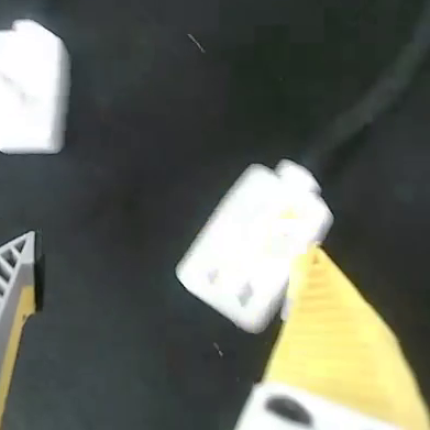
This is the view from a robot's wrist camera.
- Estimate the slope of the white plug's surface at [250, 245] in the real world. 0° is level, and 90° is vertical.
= 3 degrees
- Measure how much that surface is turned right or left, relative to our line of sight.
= 4 degrees right
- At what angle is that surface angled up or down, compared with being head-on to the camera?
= 5 degrees up
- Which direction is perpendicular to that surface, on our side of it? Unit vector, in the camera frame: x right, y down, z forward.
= [0.01, -0.15, -0.99]
